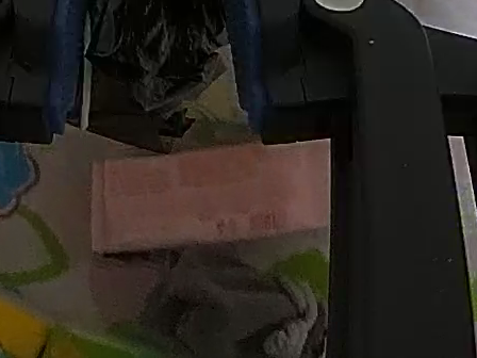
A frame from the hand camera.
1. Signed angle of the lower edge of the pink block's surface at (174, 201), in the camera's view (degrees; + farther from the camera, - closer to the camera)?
-4
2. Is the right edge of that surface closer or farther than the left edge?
closer
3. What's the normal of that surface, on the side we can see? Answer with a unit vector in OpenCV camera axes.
[-0.18, -0.09, -0.98]
